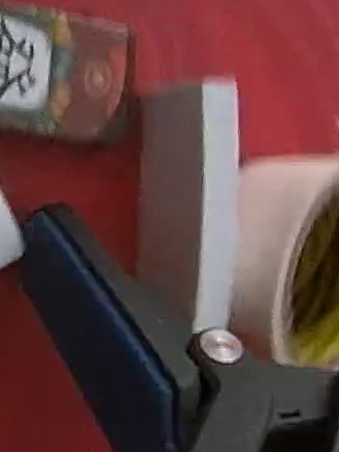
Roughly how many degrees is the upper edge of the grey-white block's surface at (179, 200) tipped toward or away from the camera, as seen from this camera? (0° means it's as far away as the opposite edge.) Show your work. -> Normal (right, down, forward): [-0.79, 0.10, -0.60]
Result: 8 deg toward
